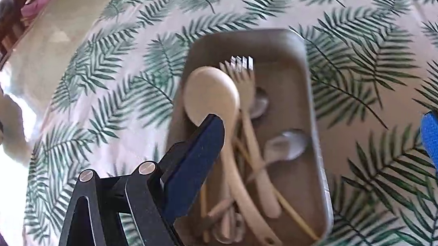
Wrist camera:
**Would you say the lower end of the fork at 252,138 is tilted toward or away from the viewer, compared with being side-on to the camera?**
toward

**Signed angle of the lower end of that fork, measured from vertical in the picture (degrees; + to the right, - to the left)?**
11

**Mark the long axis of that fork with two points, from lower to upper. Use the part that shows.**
271,219 and 240,56

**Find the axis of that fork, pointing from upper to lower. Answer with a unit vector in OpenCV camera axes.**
[0.09, 0.93, -0.34]

